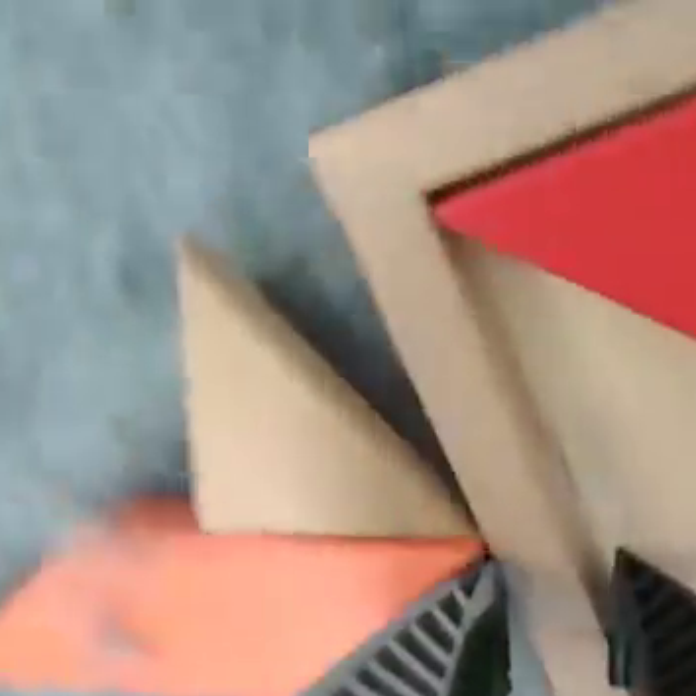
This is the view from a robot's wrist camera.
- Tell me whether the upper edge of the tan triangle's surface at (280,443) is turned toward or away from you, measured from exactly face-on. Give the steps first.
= Normal (right, down, forward): x=-0.22, y=0.23, z=-0.95
Result: toward
